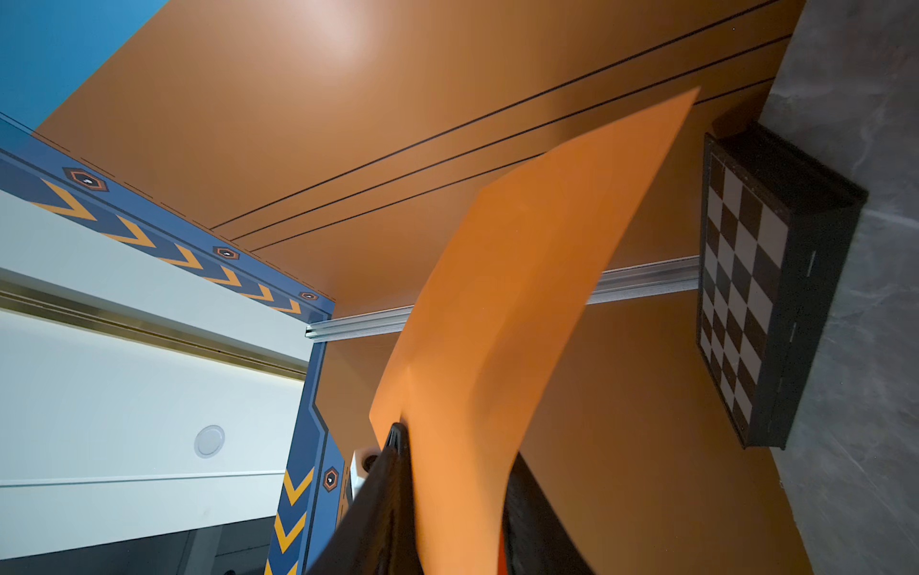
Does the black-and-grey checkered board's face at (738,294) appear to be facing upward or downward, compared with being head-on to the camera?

down

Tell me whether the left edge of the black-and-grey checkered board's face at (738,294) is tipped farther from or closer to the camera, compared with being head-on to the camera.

farther

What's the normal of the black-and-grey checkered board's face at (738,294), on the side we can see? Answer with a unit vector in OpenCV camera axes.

(-0.91, 0.15, 0.38)

